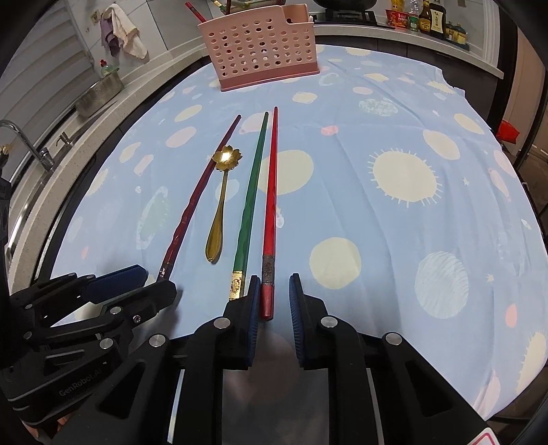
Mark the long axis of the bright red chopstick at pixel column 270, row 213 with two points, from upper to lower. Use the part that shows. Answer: column 276, row 107 and column 266, row 320
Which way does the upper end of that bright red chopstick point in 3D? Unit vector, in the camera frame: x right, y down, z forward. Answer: [0.03, -0.84, 0.54]
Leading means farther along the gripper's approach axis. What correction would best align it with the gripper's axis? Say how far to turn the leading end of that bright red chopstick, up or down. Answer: turn it 45 deg down
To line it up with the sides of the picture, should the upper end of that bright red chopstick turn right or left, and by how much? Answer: turn it 3 deg left
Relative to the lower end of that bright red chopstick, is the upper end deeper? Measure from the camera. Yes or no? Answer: yes
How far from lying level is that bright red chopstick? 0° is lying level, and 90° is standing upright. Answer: 0 deg
